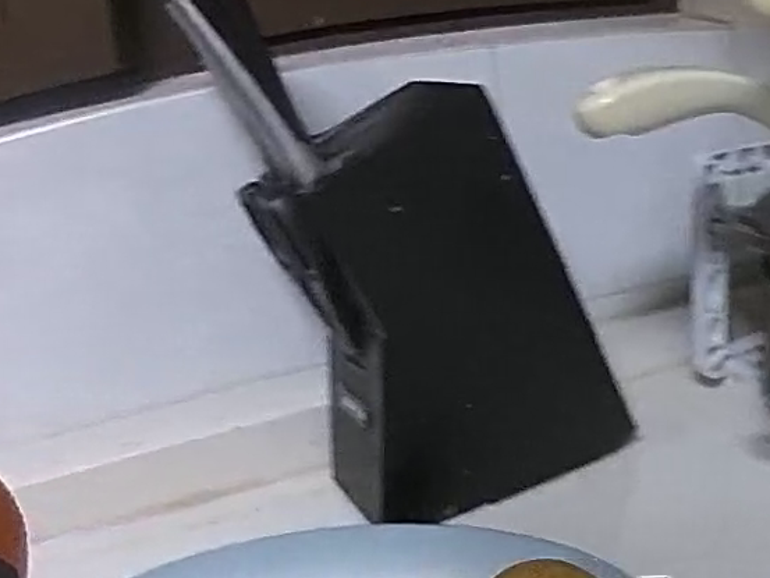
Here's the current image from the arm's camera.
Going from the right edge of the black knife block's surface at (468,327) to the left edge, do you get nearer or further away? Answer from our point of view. nearer
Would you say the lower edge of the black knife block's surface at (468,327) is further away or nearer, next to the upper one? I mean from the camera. further away
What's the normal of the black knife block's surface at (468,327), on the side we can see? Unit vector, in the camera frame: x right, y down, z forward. [0.36, 0.26, -0.90]
